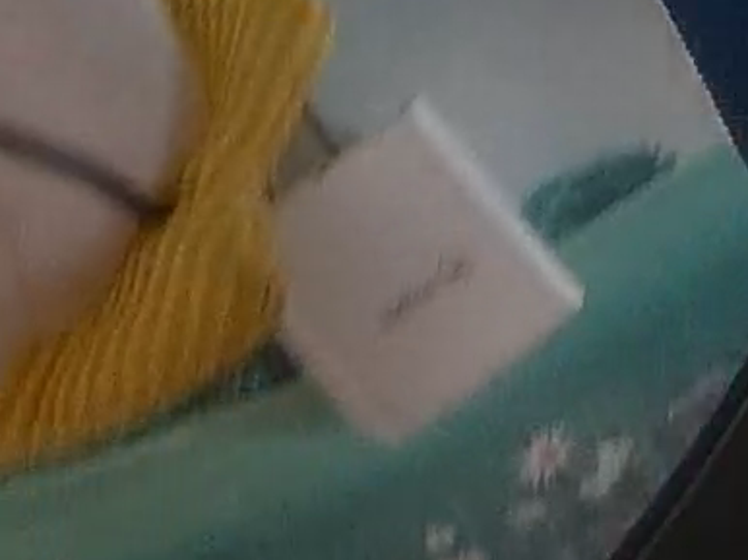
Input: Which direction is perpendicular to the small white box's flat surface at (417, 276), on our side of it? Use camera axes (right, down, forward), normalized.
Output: (0.25, -0.04, -0.97)
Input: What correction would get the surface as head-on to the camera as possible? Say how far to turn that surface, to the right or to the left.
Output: turn it left by 17 deg
